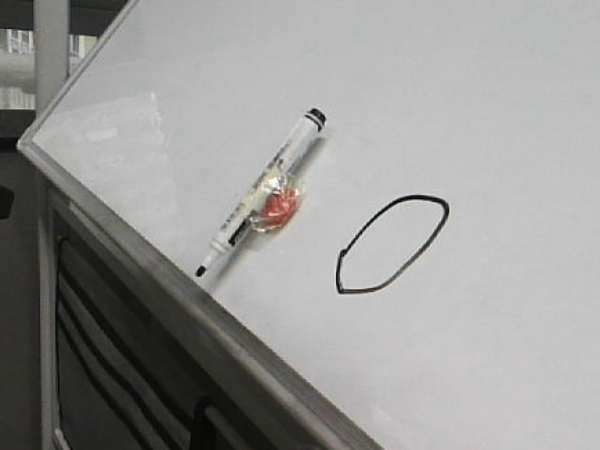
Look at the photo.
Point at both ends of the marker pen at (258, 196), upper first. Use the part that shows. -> (320, 111) and (198, 277)
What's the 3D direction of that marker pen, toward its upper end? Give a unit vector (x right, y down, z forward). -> (0.59, -0.79, 0.18)
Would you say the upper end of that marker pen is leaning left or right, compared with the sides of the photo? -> Right
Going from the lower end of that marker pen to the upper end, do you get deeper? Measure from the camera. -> Yes
